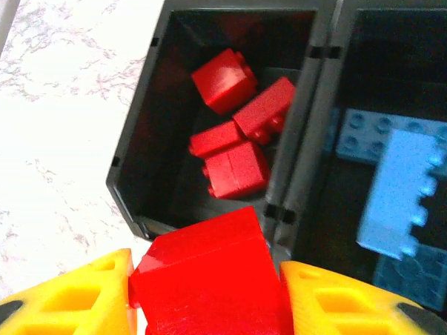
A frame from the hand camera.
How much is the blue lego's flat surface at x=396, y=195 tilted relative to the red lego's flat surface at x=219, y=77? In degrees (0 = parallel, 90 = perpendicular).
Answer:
3 degrees.
